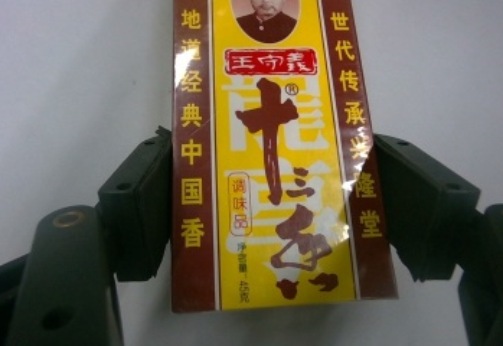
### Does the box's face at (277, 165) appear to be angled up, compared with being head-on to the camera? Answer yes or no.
Yes

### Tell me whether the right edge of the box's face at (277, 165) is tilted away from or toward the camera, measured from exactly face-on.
Away

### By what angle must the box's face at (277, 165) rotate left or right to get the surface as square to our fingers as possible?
Turn it left by 5 degrees

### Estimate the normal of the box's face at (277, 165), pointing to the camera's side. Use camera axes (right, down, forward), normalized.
(0.07, -0.26, -0.96)

